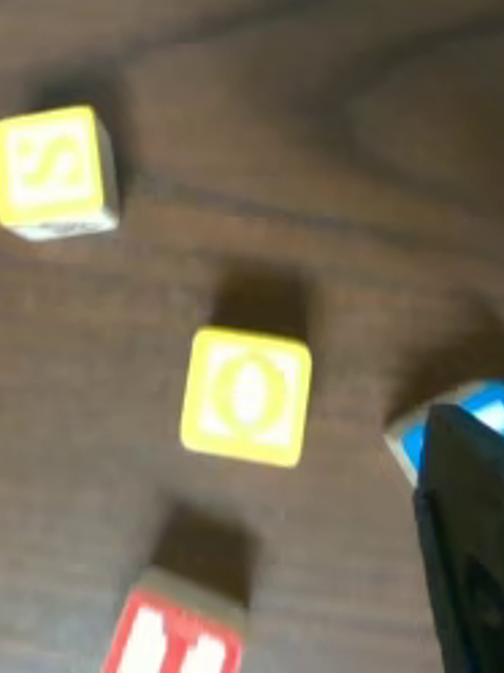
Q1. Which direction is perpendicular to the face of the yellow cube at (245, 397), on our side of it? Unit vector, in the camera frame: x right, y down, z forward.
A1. (-0.02, -0.04, -1.00)

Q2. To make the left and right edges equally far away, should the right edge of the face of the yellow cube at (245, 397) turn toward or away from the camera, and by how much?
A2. Turn it 2 degrees away from the camera.

